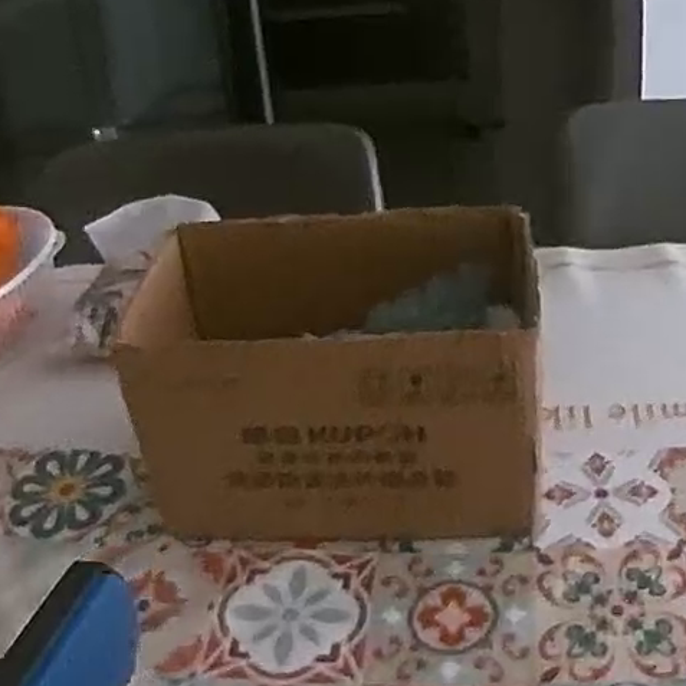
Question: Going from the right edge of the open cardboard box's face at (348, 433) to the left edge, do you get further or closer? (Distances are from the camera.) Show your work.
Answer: Normal (right, down, forward): (-0.13, 0.55, -0.82)
Result: Further

